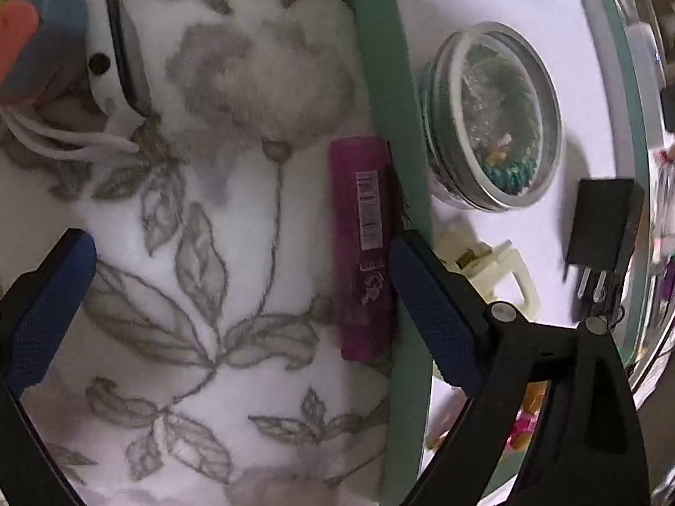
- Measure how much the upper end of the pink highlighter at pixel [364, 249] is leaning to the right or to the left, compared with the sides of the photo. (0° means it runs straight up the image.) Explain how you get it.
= Ends: upper [355, 137]; lower [365, 361]
Result: To the left by 2°.
